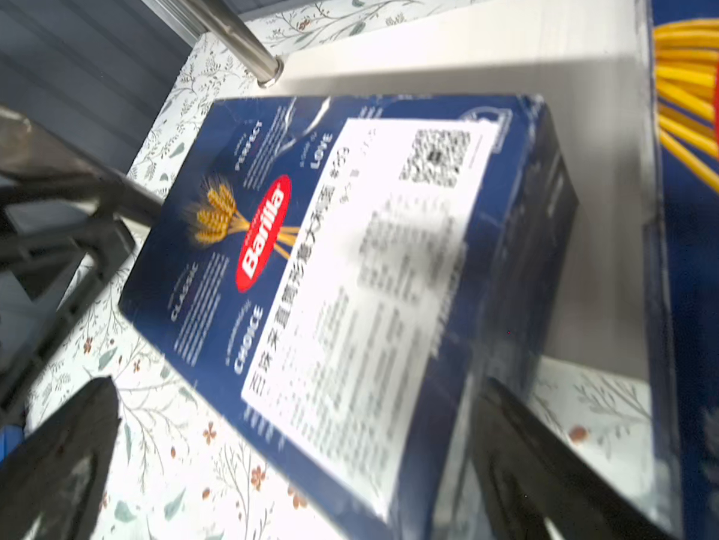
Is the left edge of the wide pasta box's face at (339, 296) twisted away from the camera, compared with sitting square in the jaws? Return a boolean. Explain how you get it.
Normal (right, down, forward): [-0.51, -0.26, -0.82]
Line between the fingertips: [0.99, -0.02, 0.17]
Result: True
